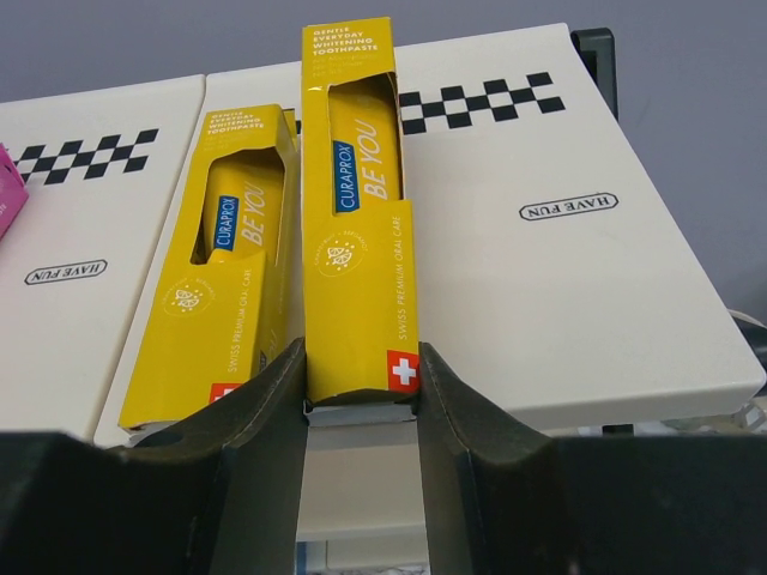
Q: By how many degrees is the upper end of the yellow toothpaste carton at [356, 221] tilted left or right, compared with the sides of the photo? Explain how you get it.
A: Ends: upper [347, 18]; lower [364, 403]
Result: left by 3 degrees
